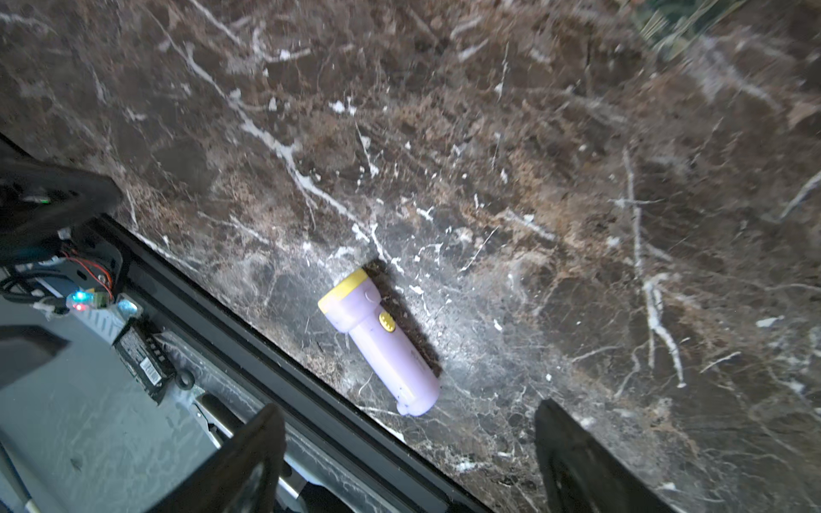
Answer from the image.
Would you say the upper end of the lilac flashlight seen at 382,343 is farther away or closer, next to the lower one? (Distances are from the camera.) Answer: closer
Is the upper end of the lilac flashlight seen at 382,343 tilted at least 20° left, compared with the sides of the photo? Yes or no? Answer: yes
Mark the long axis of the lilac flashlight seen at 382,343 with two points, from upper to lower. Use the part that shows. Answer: 339,282 and 429,408
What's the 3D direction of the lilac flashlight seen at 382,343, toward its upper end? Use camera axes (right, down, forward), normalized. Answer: [-0.59, -0.80, -0.09]
